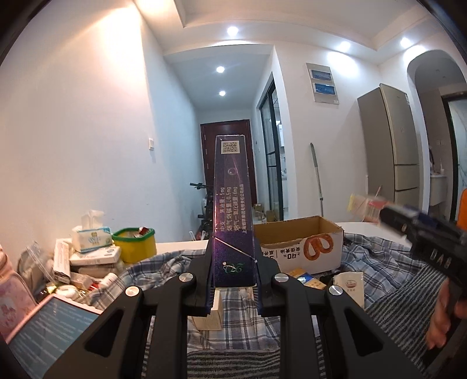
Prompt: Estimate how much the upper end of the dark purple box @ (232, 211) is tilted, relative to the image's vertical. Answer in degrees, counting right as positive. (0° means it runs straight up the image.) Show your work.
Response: Ends: upper (232, 135); lower (232, 287)
Result: 0

